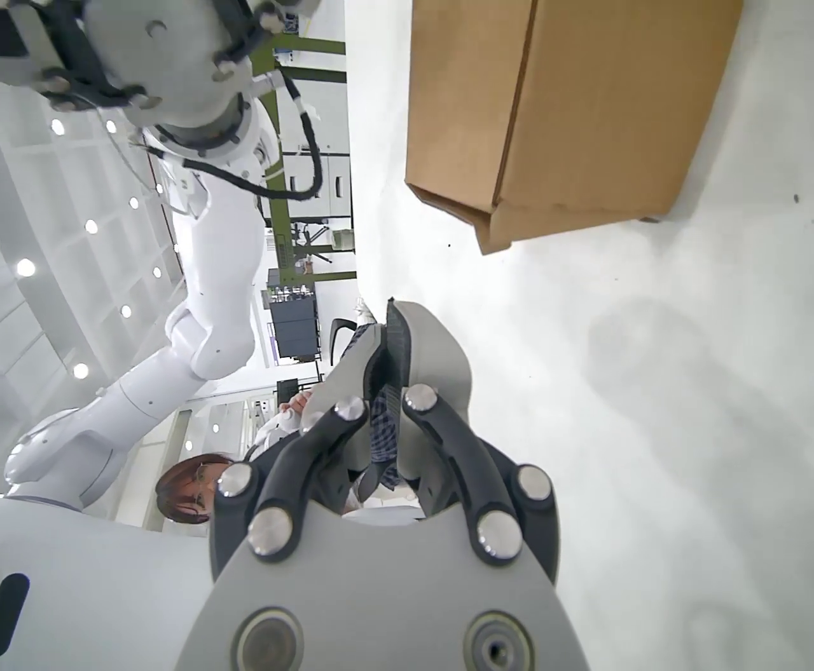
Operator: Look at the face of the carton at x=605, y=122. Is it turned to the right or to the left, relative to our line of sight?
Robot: Right.
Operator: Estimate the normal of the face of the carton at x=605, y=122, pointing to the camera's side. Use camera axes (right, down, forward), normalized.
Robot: (0.29, 0.49, -0.83)
